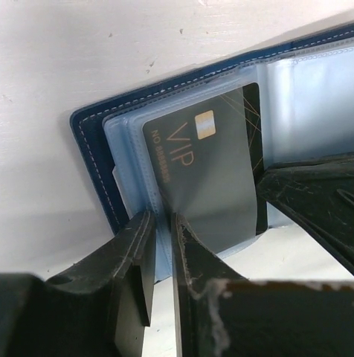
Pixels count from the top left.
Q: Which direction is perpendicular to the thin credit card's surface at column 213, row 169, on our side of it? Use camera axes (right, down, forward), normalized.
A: (0.41, 0.40, -0.82)
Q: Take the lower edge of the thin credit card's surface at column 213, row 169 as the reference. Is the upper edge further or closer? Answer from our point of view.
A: closer
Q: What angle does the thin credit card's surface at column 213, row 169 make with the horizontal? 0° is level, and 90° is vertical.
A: 2 degrees
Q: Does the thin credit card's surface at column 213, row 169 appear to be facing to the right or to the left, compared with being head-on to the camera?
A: to the right
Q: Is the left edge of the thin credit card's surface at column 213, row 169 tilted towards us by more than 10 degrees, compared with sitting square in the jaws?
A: yes
